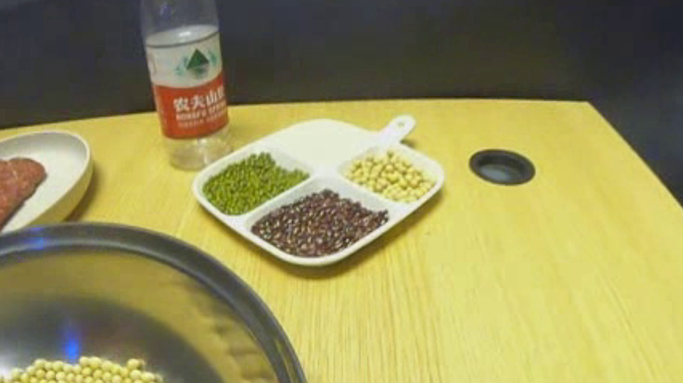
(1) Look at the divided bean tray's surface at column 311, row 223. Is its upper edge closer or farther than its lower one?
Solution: farther
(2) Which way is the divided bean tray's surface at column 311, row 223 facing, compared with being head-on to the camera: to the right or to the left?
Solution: left
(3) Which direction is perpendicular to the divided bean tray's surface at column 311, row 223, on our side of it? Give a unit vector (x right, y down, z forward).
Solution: [-0.08, -0.80, -0.59]
